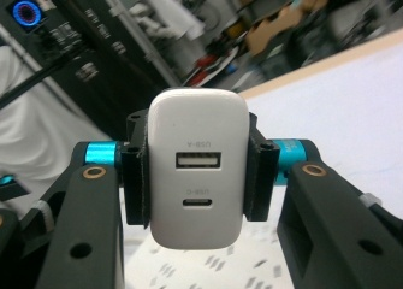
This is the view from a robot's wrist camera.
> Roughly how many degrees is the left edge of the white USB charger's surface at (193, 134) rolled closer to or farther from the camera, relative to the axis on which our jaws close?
0°.
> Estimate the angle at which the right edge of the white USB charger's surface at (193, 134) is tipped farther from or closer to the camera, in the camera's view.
Farther from the camera by 5°.
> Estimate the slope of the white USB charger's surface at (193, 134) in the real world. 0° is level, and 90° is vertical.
79°.
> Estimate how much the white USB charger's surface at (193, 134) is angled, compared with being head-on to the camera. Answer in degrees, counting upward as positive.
-10
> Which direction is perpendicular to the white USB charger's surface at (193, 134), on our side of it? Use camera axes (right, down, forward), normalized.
x=0.12, y=0.20, z=-0.97
